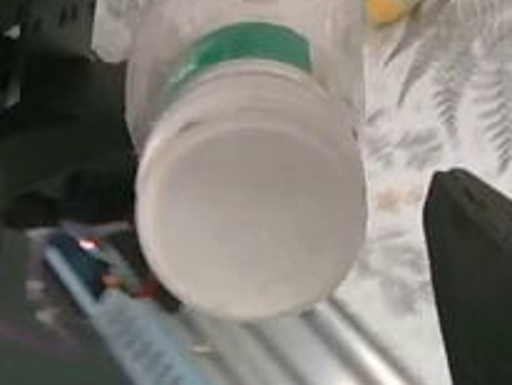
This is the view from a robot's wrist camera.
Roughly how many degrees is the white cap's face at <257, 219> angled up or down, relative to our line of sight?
21 degrees down
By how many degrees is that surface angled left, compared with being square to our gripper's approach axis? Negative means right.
3
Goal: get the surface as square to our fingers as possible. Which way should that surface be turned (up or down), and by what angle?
Turn it 38 degrees down
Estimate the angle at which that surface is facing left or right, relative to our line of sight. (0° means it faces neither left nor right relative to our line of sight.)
1 degree left
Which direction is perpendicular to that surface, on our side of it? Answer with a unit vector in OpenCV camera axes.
(-0.02, 0.34, -0.94)
